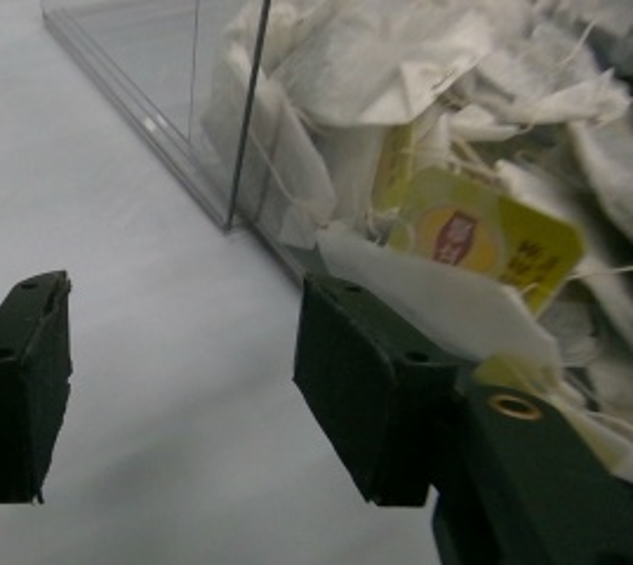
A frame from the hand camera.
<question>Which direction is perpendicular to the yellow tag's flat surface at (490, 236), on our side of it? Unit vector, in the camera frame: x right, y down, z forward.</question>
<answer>x=-0.63, y=0.35, z=-0.70</answer>
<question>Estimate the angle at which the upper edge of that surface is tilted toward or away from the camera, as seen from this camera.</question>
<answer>toward by 19°</answer>
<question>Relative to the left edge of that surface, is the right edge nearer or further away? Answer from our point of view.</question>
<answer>nearer</answer>
